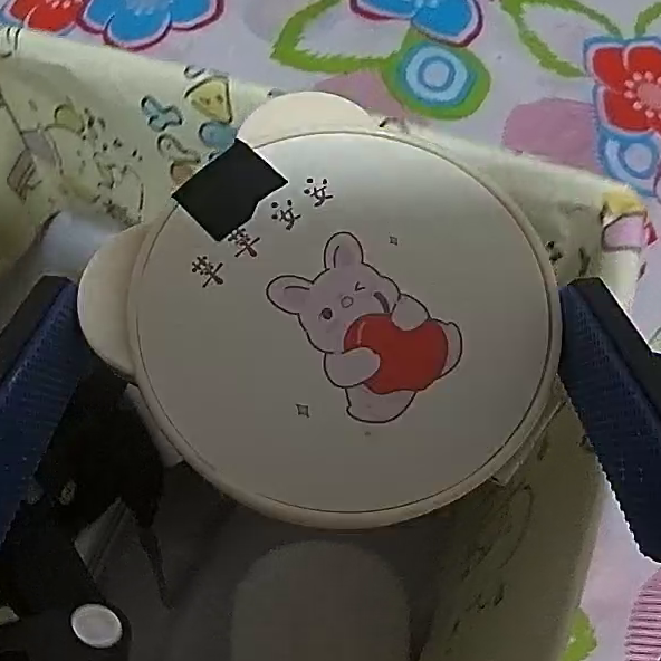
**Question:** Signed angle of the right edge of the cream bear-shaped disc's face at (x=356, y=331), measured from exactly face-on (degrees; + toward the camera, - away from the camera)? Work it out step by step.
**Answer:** Normal (right, down, forward): (0.03, -0.32, -0.95)
Result: -4

